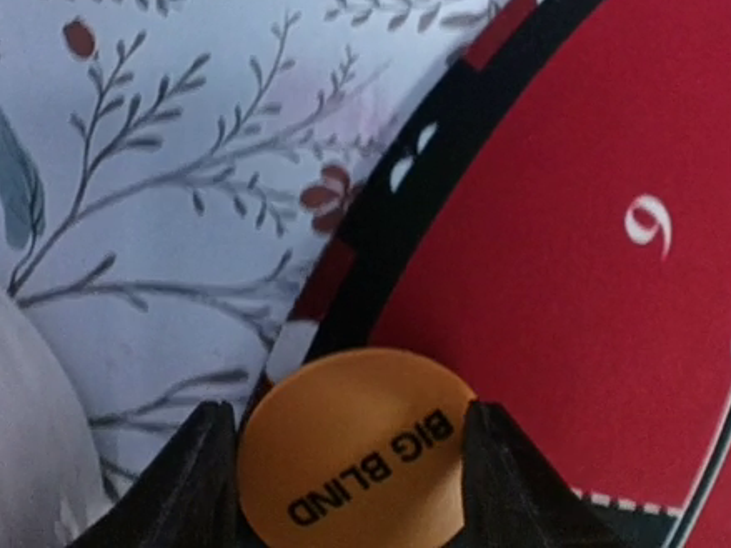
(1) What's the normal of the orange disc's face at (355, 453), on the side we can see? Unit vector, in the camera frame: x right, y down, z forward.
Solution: x=0.07, y=0.10, z=-0.99
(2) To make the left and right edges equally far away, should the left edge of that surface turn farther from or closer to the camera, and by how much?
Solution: turn it 3° farther from the camera
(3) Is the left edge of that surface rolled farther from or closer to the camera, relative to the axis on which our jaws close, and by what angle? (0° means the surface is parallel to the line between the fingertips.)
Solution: 2° closer
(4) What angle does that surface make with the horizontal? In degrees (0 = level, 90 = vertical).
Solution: 3°
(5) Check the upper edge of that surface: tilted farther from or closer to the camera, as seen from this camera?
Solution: closer
